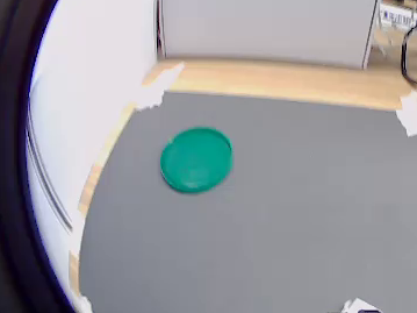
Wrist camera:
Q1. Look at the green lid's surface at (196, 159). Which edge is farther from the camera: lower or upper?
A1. Upper.

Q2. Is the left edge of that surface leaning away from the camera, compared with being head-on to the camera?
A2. Yes.

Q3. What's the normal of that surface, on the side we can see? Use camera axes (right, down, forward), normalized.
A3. (-0.17, -0.69, -0.71)

